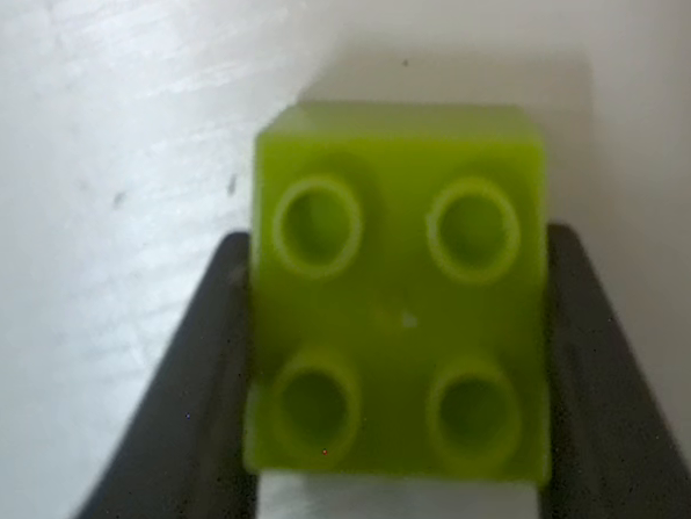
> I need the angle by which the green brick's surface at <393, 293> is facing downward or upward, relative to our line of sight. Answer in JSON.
{"direction": "down", "degrees": 21}
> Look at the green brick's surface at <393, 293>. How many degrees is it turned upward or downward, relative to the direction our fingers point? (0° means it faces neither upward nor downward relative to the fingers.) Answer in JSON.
{"direction": "up", "degrees": 34}
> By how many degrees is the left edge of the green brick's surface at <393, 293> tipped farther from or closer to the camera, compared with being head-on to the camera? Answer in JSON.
{"direction": "farther", "degrees": 1}
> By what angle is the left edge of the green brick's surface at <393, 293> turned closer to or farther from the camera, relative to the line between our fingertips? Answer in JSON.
{"direction": "farther", "degrees": 2}
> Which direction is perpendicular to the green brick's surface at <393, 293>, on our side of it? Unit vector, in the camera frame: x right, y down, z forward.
[-0.08, 0.33, -0.94]
